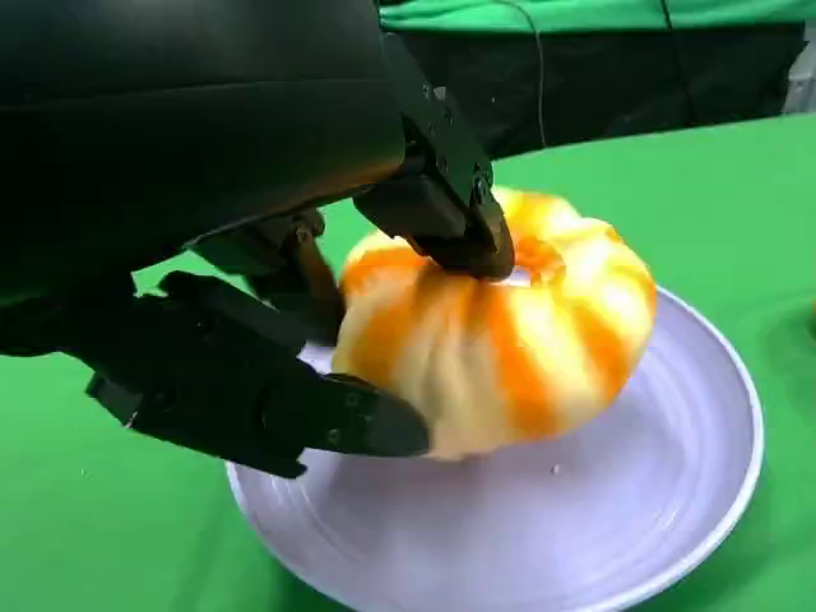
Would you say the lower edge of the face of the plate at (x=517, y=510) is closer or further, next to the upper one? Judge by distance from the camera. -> Closer
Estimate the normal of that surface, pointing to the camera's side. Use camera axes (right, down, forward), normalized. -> (-0.13, -0.81, -0.57)
